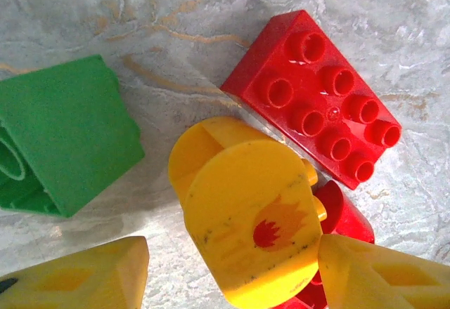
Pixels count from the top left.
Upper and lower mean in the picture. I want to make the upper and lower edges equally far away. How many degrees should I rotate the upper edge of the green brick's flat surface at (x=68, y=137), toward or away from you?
turn it 6 degrees toward me

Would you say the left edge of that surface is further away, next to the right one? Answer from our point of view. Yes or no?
no

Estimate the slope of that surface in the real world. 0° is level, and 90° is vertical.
46 degrees

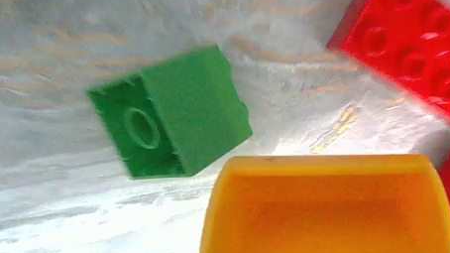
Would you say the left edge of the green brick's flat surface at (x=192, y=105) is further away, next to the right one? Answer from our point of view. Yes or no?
no

